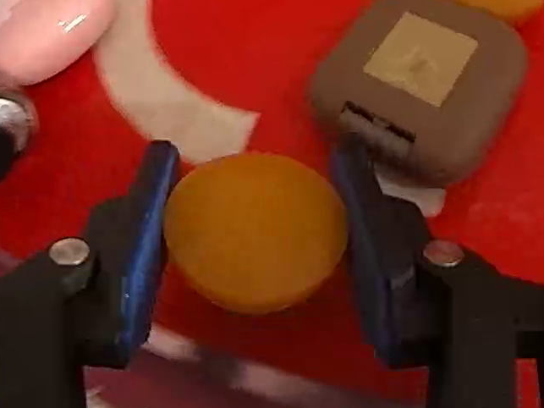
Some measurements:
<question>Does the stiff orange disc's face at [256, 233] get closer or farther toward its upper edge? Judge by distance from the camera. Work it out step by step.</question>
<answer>Normal (right, down, forward): (0.03, -0.45, -0.89)
Result: farther</answer>
